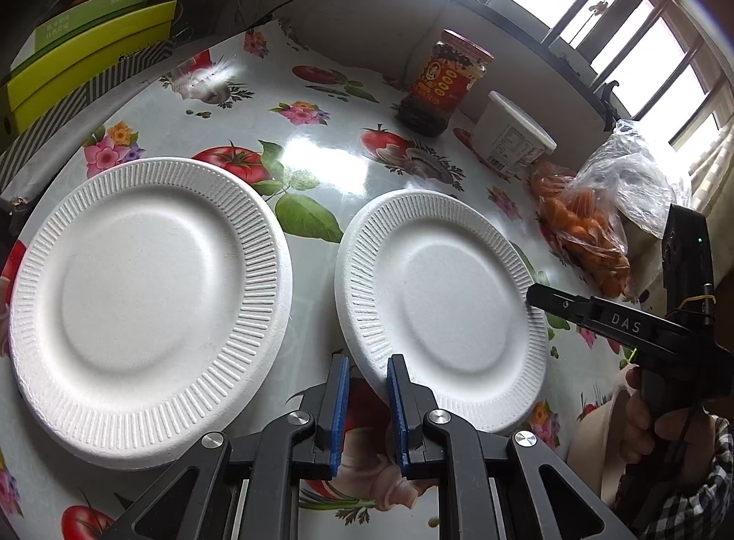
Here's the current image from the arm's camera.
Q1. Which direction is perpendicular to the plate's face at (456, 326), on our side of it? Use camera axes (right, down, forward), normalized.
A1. (0.38, -0.48, -0.79)

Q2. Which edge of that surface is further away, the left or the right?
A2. Right

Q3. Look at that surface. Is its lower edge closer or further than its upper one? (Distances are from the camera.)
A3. Closer

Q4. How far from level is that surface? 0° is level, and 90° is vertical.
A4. 2°

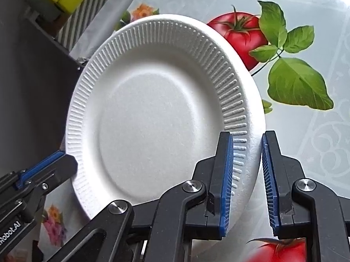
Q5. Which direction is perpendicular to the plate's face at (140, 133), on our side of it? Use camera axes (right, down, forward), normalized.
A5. (-0.53, -0.17, -0.83)

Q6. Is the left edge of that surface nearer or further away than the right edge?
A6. Further away

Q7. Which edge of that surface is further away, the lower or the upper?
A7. Upper

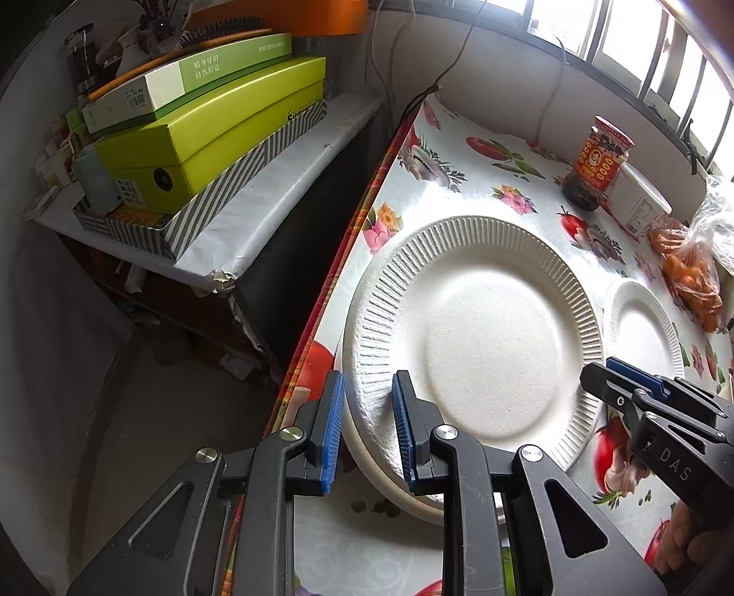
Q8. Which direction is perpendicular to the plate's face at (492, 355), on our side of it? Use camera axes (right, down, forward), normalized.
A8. (0.09, -0.38, -0.92)

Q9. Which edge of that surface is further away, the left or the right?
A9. Right

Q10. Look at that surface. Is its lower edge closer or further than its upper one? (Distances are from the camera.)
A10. Closer

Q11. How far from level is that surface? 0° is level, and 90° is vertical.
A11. 11°

